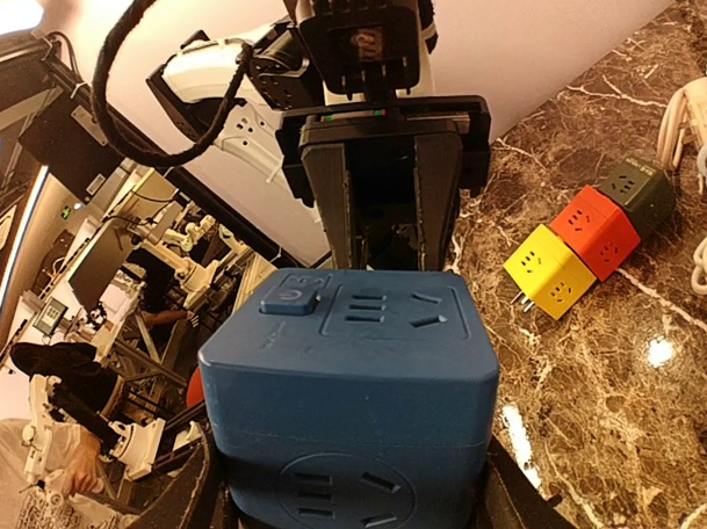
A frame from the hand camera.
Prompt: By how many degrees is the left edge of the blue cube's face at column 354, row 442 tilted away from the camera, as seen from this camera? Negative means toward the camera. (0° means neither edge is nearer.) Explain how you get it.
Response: Normal (right, down, forward): [-0.09, 0.25, -0.96]
Result: 7

